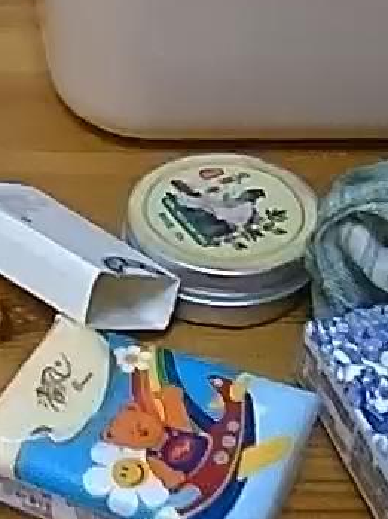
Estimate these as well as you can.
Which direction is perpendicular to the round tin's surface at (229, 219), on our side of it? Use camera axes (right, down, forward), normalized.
x=0.05, y=-0.76, z=-0.65
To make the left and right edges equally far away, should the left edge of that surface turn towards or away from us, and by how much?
Turn it away from us by 7 degrees
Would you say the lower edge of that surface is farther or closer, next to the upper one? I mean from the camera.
Closer
